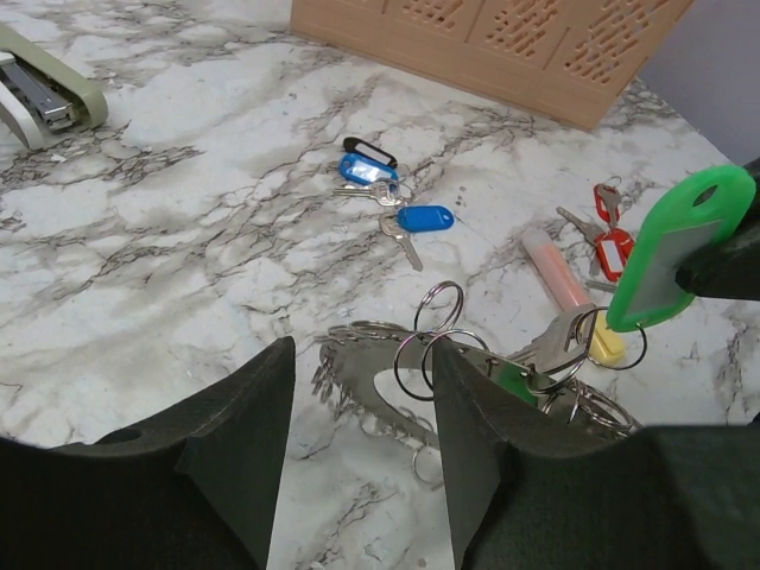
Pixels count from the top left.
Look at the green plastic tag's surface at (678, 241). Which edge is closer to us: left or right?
Left

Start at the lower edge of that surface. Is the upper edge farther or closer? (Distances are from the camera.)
Closer

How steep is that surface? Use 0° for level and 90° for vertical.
75°

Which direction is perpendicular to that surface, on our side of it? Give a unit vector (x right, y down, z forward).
(0.25, 0.70, -0.67)

